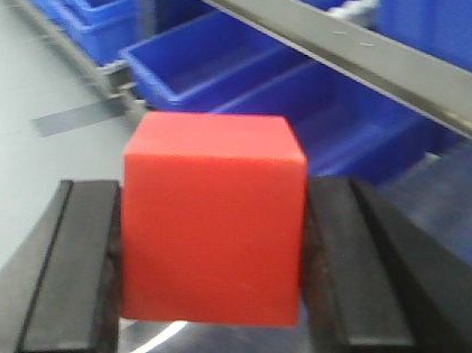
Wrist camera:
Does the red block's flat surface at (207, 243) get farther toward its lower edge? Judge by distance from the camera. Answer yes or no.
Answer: yes
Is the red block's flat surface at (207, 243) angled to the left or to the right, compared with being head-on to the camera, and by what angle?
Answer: right by 1 degree
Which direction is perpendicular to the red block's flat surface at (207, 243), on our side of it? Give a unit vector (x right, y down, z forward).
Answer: [0.05, 0.48, -0.88]
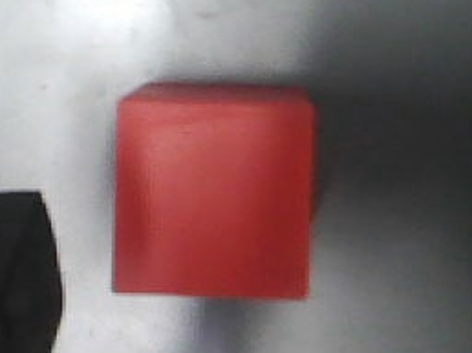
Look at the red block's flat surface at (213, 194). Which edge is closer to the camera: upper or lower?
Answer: upper
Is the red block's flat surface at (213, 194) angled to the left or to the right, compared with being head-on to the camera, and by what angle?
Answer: left by 5 degrees
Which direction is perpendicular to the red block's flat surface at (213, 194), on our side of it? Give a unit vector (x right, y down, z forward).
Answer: [-0.07, 0.15, -0.99]
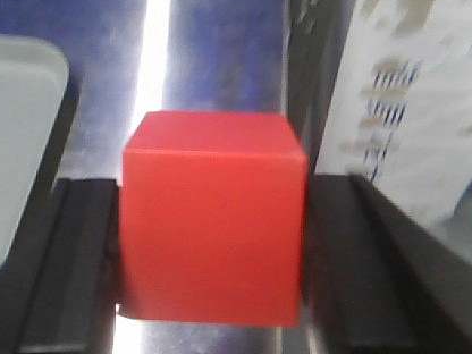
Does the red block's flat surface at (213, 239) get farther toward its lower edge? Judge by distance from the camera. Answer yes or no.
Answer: yes
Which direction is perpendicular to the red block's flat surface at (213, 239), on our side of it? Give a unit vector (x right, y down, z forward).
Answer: [0.05, 0.38, -0.93]
